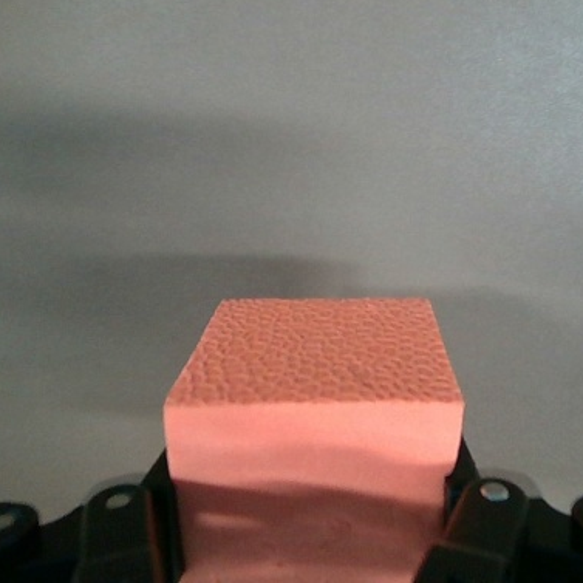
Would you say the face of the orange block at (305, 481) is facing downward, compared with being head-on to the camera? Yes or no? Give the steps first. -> Normal (right, down, forward): (-0.05, 0.30, -0.95)
Result: yes
